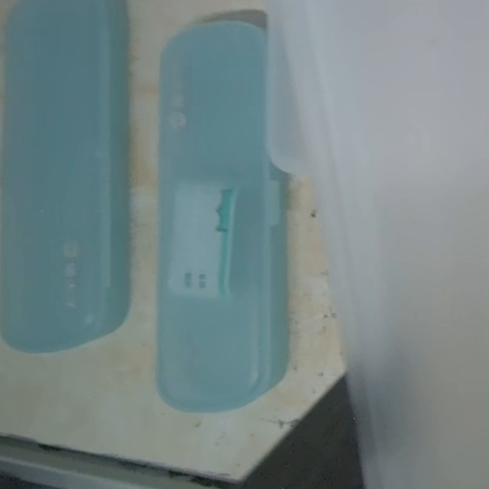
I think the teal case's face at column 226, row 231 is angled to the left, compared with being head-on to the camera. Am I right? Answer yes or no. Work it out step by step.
Normal (right, down, forward): x=-0.61, y=0.17, z=-0.77
Result: Yes

